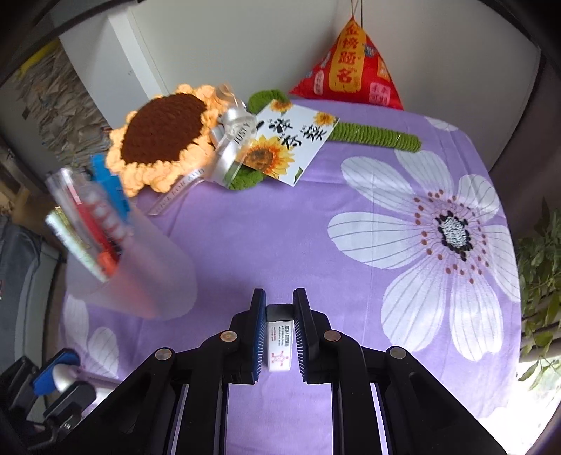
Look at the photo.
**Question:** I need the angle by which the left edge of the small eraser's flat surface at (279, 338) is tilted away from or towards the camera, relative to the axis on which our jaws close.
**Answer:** towards by 8°

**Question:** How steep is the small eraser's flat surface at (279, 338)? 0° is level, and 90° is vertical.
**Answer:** 35°

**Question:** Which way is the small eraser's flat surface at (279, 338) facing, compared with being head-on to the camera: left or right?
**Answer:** right

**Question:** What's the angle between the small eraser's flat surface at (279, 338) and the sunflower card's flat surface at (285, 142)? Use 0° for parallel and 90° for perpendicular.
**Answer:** 28°

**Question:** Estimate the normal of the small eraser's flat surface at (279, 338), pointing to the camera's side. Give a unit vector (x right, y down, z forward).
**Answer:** [0.15, 0.06, -0.99]

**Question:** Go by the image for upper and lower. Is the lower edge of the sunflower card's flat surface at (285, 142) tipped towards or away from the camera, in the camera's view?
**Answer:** towards

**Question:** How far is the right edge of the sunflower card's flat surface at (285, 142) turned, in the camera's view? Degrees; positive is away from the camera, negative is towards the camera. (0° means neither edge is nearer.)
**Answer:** -5

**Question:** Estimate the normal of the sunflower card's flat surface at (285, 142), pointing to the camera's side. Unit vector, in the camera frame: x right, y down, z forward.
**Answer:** [-0.08, -0.37, -0.93]

